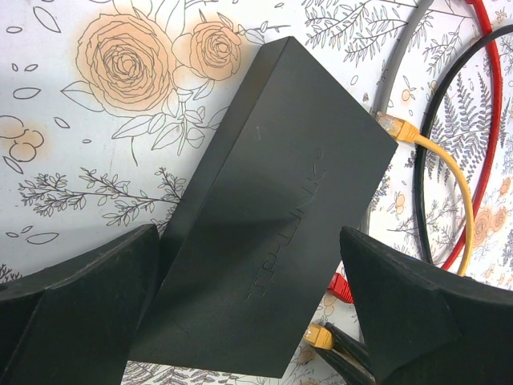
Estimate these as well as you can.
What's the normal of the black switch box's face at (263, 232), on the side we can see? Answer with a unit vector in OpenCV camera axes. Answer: [0.51, 0.21, -0.83]
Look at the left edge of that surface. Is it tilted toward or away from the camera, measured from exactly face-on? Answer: toward the camera
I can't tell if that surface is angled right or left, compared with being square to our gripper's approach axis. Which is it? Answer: right
